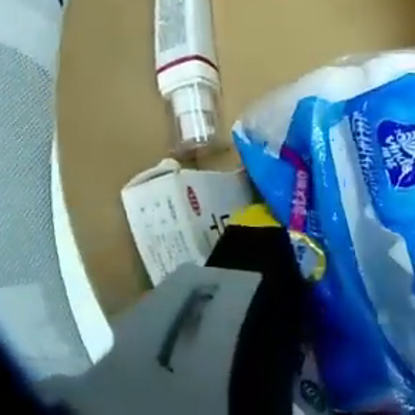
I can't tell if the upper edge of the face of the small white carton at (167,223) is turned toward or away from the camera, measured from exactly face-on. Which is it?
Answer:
toward the camera
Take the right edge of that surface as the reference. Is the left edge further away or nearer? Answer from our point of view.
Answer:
further away
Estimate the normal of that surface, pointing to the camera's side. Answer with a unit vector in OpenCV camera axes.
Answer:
[-0.53, 0.08, -0.85]
